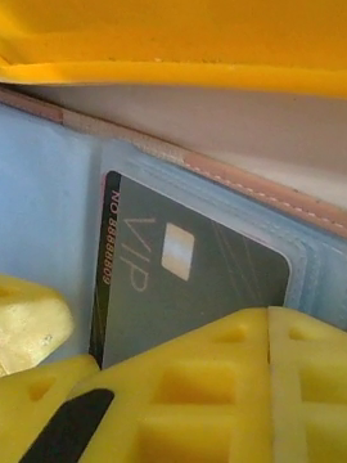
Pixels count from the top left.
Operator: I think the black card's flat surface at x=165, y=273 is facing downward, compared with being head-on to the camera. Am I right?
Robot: Yes
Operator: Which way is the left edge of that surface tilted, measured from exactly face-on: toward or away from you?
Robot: Away
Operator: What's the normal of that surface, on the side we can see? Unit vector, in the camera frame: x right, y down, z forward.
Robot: (-0.70, 0.20, -0.69)
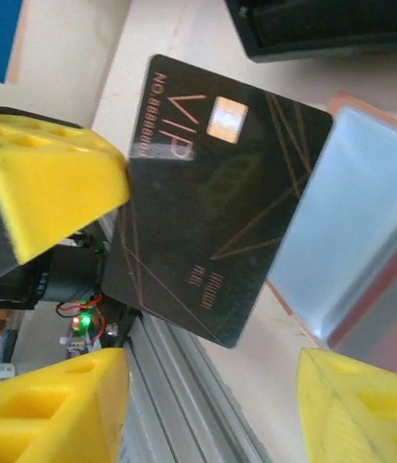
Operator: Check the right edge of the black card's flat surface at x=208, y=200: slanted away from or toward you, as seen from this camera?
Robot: Toward
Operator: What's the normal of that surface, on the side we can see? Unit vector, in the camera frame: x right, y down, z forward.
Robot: (-0.28, 0.36, -0.89)
